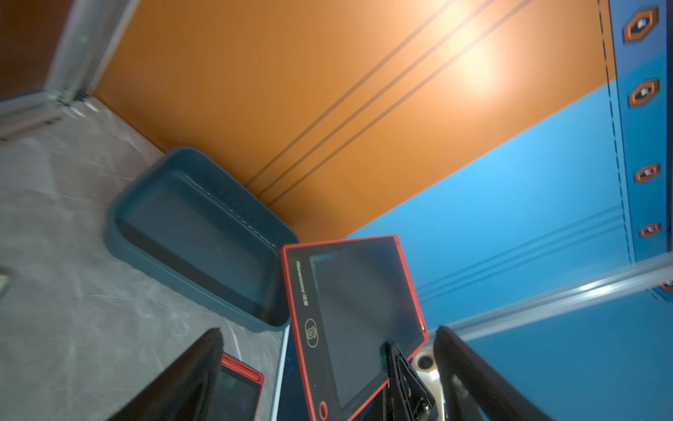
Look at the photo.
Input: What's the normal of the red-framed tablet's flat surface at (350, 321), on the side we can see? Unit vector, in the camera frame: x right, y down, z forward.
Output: (0.66, -0.37, -0.65)
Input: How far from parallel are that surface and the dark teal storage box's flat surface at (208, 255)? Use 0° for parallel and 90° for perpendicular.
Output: 17 degrees.
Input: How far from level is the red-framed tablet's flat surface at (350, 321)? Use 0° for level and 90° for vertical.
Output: 17 degrees.
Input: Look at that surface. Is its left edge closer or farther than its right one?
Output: Closer.
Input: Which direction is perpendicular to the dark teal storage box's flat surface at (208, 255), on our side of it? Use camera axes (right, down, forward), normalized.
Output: (0.79, -0.47, -0.40)
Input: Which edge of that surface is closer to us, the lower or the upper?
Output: The lower edge.
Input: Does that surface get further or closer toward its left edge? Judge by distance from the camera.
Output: Closer.
